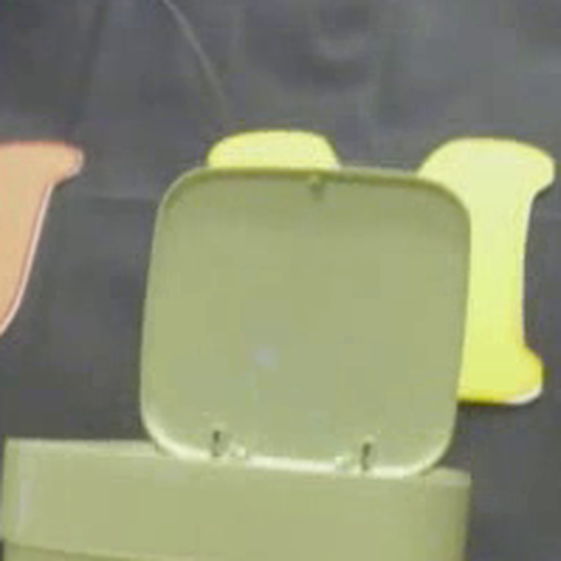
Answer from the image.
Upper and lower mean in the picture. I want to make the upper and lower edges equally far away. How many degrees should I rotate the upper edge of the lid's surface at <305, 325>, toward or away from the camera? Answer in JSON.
{"turn": "toward", "degrees": 6}
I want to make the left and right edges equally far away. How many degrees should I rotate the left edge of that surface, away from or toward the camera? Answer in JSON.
{"turn": "toward", "degrees": 7}
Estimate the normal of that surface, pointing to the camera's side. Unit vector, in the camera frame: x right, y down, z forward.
x=-0.14, y=-0.15, z=-0.98
